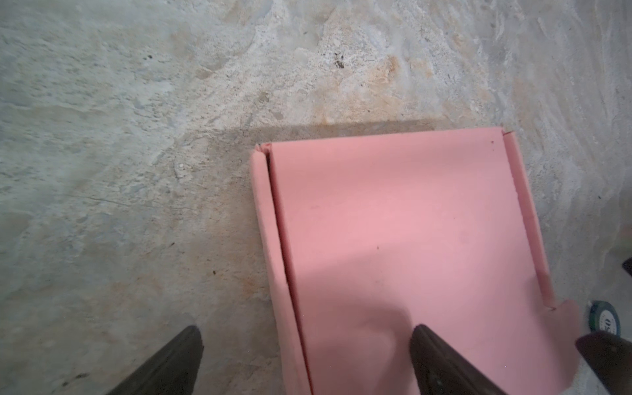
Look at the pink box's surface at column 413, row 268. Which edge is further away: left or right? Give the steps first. Normal (right, down, forward): (0.35, -0.20, -0.92)
Result: The right edge
